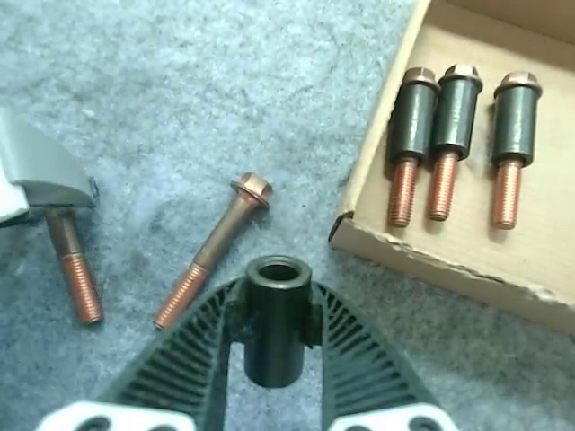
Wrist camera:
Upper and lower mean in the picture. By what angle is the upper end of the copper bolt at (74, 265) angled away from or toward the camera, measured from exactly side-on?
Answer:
14° away
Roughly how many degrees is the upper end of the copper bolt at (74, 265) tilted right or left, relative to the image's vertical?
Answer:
18° left
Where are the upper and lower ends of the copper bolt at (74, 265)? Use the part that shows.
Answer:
(55, 207) and (92, 323)
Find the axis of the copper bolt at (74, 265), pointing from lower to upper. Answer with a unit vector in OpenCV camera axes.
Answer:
[-0.39, -0.90, 0.18]
